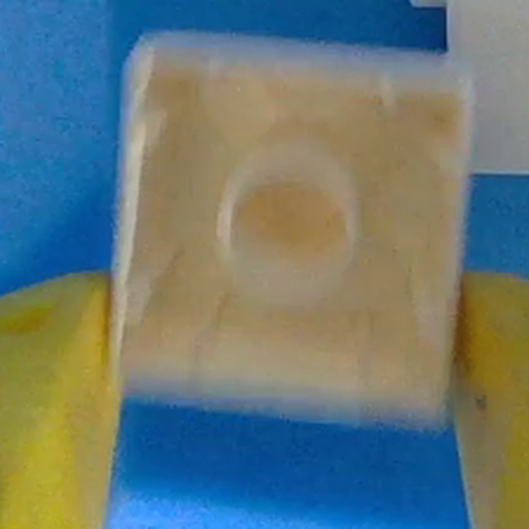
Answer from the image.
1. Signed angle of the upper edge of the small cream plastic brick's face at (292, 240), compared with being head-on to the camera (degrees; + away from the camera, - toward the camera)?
-21
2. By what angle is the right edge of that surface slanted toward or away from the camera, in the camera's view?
toward by 3 deg
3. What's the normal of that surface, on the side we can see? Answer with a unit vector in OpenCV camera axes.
(-0.08, 0.37, -0.92)
